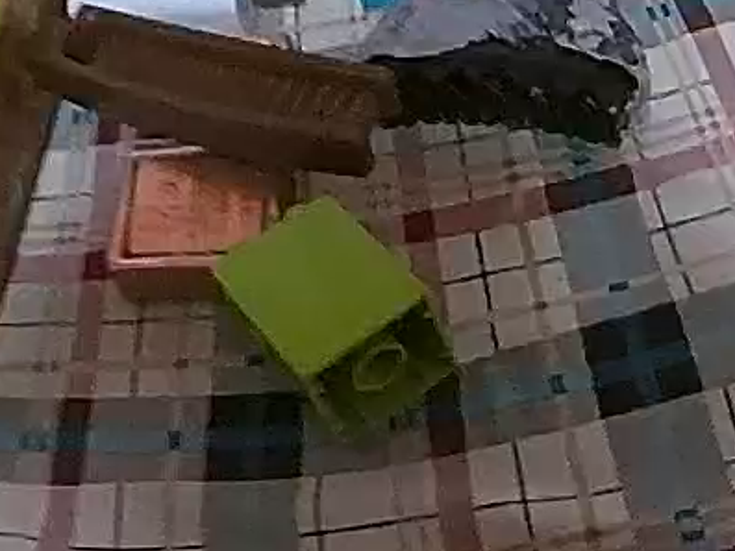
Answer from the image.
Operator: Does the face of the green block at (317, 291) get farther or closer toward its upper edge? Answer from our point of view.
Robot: farther
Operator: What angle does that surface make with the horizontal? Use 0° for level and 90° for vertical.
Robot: 4°
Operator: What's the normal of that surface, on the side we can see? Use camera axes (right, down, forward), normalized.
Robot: x=-0.25, y=-0.56, z=-0.79
